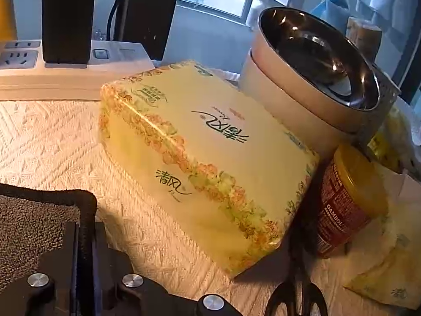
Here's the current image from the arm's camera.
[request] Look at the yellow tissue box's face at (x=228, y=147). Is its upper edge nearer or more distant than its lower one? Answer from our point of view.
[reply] more distant
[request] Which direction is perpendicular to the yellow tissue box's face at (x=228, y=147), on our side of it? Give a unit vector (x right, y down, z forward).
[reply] (0.37, -0.64, -0.67)
